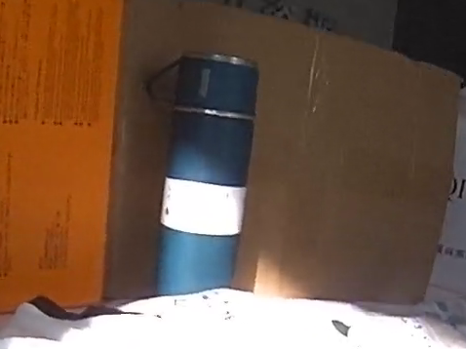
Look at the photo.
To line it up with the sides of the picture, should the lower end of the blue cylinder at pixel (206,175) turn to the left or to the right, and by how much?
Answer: turn it right by 6°
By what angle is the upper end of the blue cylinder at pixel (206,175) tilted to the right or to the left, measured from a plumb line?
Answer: left by 1°
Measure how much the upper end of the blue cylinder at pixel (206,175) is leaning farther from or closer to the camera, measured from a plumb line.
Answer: farther by 1°
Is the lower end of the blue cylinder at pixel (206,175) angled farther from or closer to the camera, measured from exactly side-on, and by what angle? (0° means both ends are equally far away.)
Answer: farther by 4°
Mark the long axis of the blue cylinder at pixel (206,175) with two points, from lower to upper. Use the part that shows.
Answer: (194,298) and (218,54)
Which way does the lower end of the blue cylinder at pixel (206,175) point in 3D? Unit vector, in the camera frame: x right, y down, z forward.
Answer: [-0.11, 0.99, 0.07]
